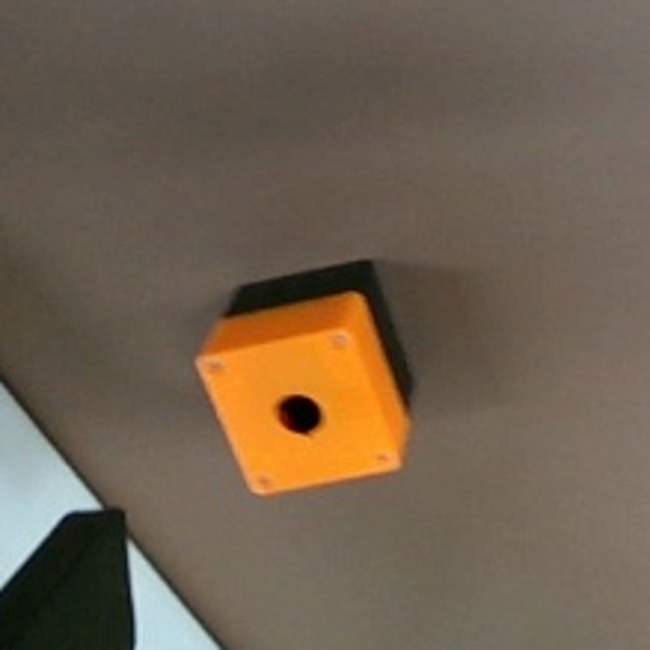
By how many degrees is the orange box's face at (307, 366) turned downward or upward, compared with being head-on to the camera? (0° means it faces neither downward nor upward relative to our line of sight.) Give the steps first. Normal (right, down, forward): x=-0.20, y=0.53, z=-0.82
Result: down by 35 degrees
